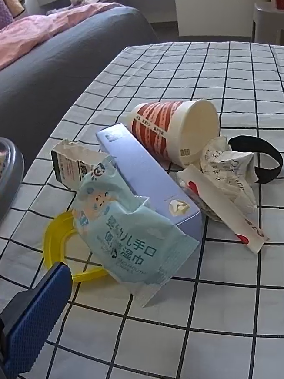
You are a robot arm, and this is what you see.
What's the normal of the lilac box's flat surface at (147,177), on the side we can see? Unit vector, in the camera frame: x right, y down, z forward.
(-0.20, -0.67, -0.71)

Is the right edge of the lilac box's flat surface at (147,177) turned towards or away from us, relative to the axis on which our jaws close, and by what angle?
towards by 6 deg

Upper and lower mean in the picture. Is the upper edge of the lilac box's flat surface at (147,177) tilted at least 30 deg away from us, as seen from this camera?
yes

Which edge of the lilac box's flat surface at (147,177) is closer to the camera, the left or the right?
right

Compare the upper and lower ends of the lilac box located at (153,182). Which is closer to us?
lower

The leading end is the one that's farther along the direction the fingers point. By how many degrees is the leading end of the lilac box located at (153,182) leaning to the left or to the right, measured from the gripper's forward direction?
left by 39 deg

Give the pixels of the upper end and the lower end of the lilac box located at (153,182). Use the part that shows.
(103,127) and (204,236)

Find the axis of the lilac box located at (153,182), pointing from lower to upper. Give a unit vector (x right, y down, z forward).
(-0.49, -0.57, 0.66)

